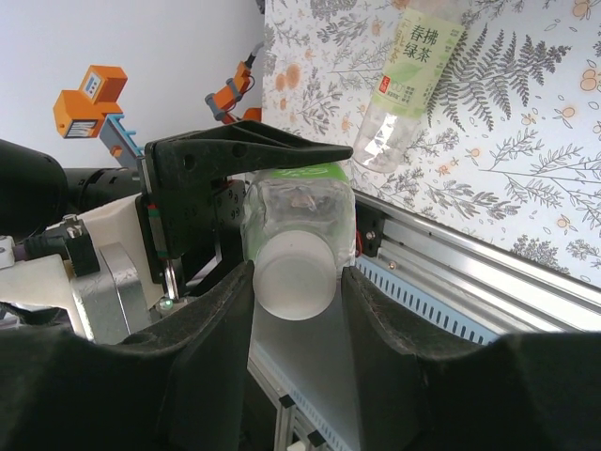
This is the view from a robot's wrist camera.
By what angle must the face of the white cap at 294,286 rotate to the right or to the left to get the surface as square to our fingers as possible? turn it 2° left
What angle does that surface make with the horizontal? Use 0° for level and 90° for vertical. 56°
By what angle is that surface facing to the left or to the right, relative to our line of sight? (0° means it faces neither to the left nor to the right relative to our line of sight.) 0°
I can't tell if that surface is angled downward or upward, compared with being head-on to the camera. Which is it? down
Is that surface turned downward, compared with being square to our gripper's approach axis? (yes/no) no
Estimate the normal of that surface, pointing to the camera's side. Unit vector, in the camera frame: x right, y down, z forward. x=0.02, y=0.23, z=-0.97
